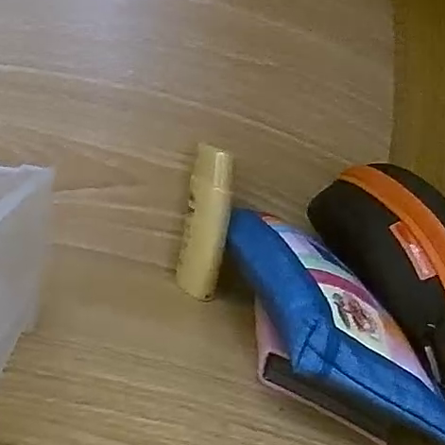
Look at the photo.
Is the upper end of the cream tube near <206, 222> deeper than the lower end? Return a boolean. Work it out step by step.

Ends: upper <214, 146>; lower <193, 298>
Axis, lower to upper (right, down, forward): [0.24, -0.95, -0.20]
Result: False

